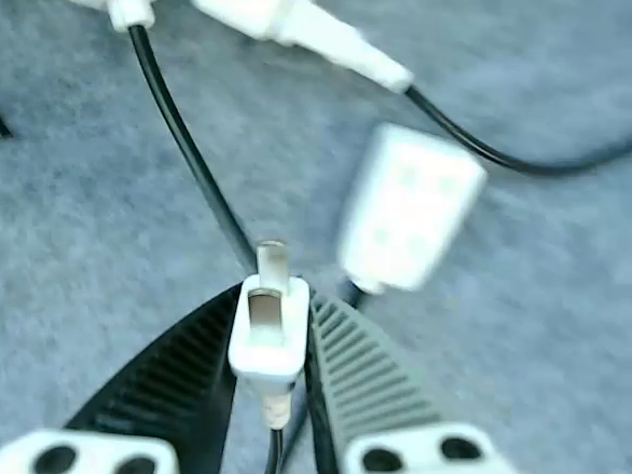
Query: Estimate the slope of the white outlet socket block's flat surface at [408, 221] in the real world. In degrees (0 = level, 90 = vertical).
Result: 4°
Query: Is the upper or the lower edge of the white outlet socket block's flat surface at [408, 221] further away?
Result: lower
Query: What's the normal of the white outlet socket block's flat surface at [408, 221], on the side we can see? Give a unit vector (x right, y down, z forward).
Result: [0.02, 0.50, -0.87]
